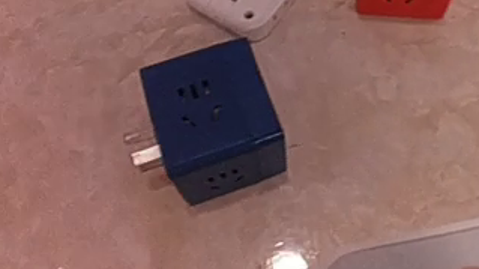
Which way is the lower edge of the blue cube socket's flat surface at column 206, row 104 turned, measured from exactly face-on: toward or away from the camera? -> Toward the camera
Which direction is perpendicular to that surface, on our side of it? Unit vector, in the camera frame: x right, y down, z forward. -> [-0.08, -0.34, -0.94]
